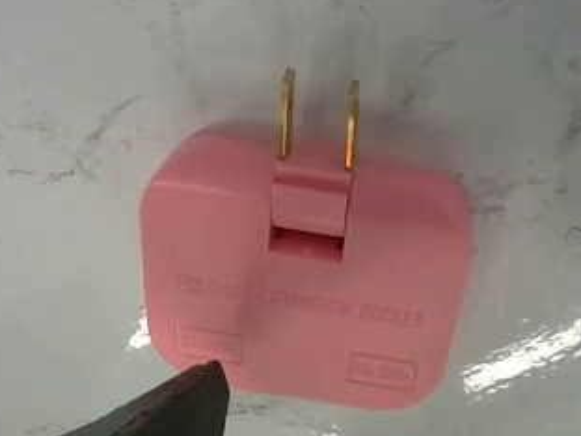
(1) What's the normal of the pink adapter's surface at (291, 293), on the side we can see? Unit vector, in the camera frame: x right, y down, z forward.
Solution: (-0.20, 0.49, -0.85)
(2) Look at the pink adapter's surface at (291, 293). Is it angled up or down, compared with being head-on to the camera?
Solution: Down.
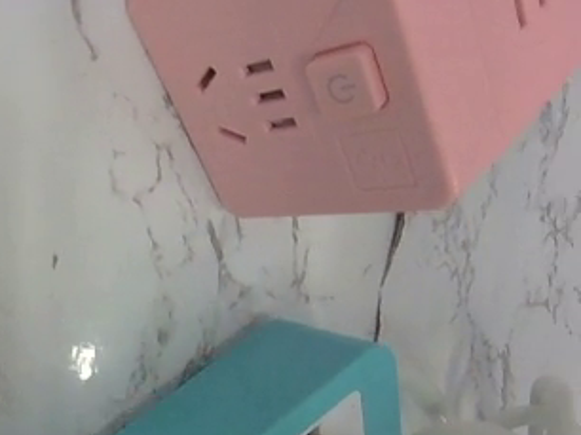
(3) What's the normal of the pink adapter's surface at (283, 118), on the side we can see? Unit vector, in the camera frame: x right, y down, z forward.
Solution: (-0.54, 0.58, -0.60)
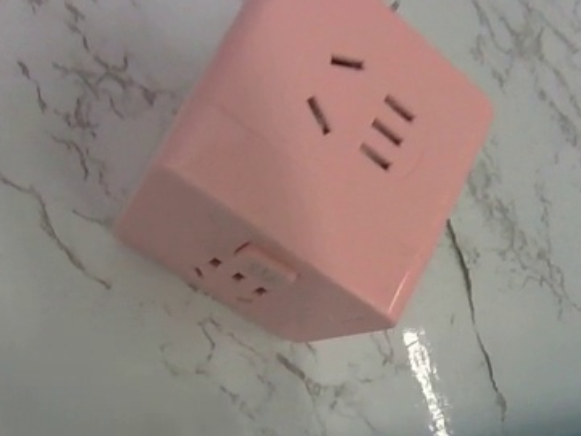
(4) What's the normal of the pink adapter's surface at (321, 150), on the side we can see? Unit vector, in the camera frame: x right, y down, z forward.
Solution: (0.38, -0.24, -0.89)
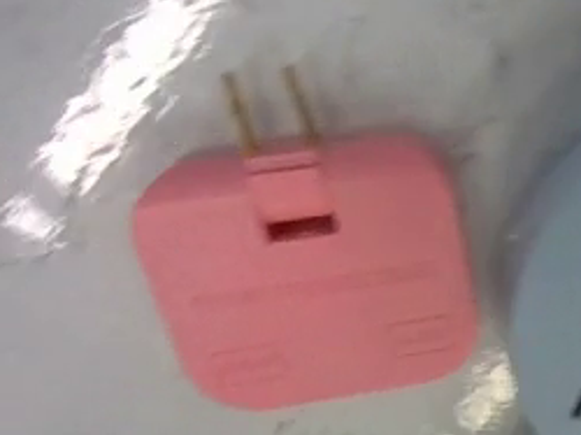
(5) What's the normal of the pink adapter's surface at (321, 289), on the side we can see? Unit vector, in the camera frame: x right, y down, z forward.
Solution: (-0.15, 0.30, -0.94)
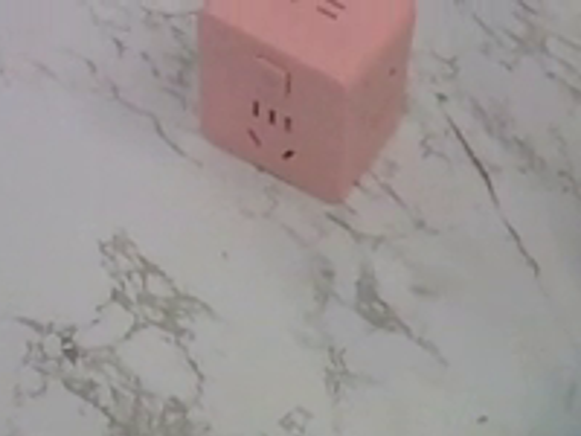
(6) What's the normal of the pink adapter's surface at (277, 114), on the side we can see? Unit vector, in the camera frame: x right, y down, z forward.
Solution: (-0.47, 0.62, -0.62)
